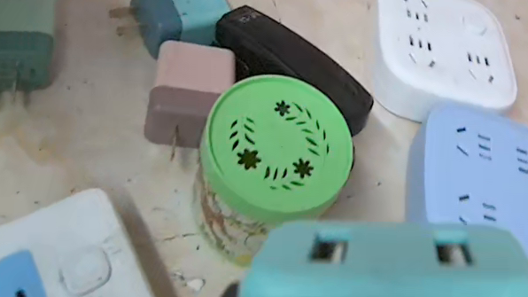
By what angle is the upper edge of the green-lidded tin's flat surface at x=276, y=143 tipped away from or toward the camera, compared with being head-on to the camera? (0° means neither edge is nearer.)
away by 35 degrees
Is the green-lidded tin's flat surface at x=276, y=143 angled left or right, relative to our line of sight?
right
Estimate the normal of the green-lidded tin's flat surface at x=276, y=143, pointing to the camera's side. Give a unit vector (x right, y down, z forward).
x=0.22, y=-0.55, z=-0.80
